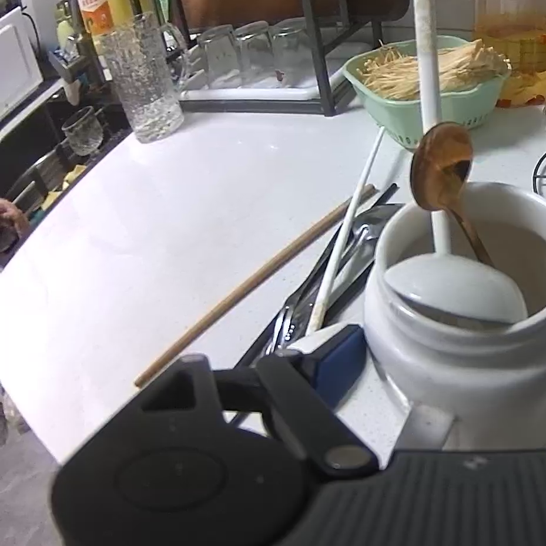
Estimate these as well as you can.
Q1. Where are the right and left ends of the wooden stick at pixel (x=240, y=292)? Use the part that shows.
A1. (x=351, y=203) and (x=136, y=386)

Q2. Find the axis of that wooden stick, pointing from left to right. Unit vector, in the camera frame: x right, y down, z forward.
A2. [0.77, -0.62, 0.18]

